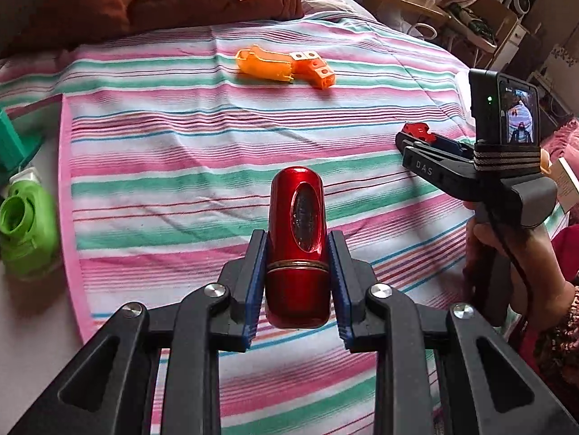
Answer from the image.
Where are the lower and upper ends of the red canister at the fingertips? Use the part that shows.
(297, 329) and (298, 166)

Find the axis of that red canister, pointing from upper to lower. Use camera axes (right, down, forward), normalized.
x=-0.02, y=0.91, z=-0.42

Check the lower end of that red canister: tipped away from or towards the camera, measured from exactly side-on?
Towards the camera.

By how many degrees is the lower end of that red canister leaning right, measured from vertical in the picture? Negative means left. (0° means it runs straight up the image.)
0

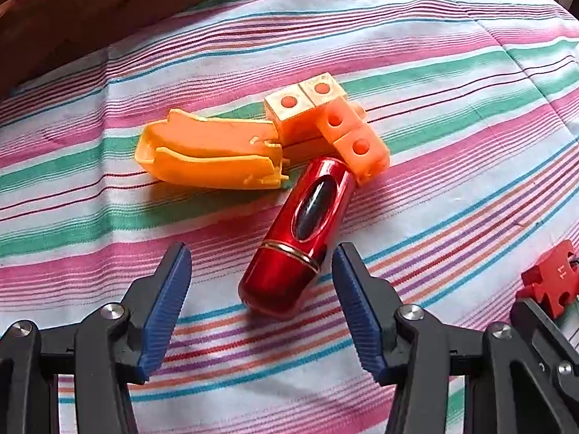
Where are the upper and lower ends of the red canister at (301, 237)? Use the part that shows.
(339, 159) and (260, 313)

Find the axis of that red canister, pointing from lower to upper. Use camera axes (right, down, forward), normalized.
x=0.44, y=-0.81, z=0.38

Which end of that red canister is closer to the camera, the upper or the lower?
The lower end.

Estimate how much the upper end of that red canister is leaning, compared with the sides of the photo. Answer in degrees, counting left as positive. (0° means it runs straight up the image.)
-27

